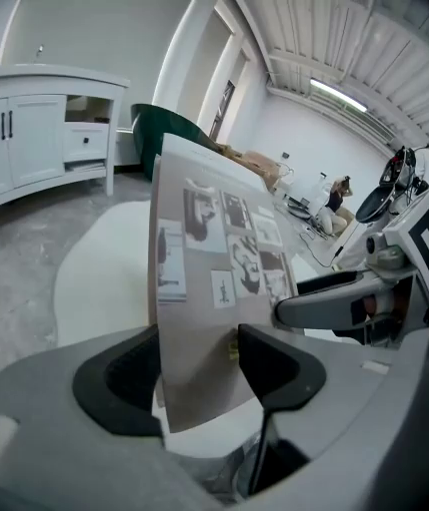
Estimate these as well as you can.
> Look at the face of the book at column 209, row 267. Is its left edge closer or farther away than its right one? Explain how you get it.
Normal (right, down, forward): (0.53, -0.30, -0.79)
Result: Closer.
